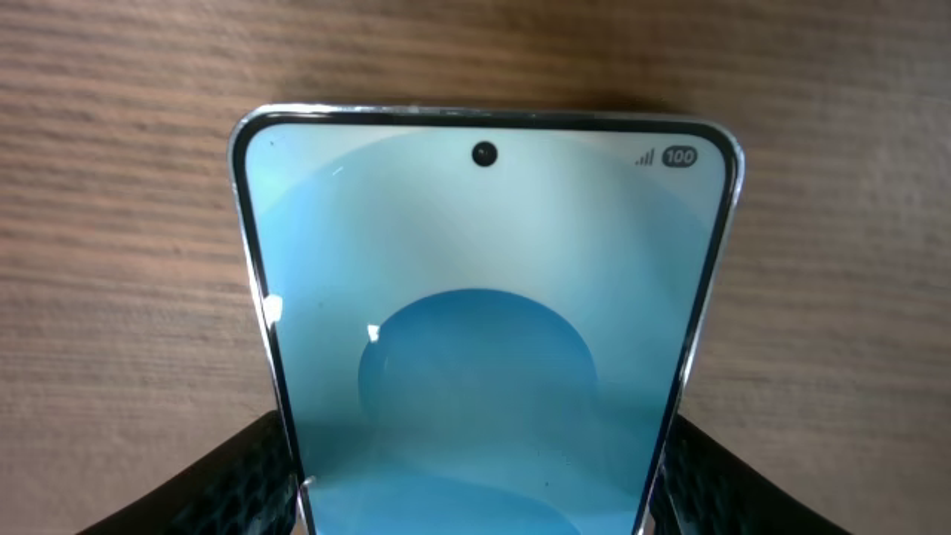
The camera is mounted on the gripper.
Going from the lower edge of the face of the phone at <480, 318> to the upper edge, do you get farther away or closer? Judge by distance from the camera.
closer
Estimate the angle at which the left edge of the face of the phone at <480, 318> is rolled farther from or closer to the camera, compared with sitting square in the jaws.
0°
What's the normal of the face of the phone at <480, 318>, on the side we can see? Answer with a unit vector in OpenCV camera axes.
(-0.01, 0.43, -0.90)
